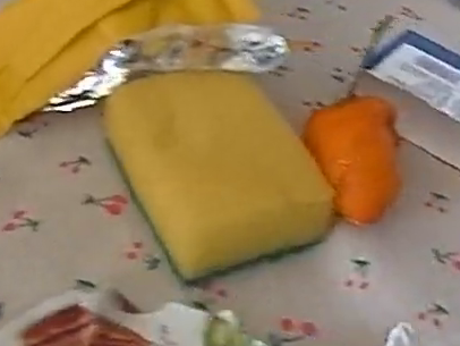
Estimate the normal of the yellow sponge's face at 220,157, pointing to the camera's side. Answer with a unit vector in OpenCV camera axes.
(0.10, -0.69, -0.71)
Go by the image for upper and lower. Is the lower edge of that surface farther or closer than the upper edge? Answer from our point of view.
closer
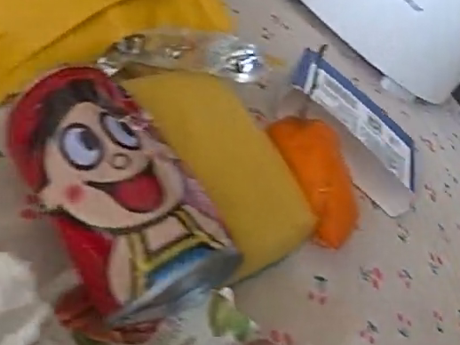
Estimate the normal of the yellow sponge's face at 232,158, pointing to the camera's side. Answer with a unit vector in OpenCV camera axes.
(0.50, -0.57, -0.65)
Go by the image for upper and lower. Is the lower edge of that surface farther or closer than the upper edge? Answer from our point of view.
closer
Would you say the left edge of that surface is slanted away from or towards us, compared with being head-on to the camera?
towards
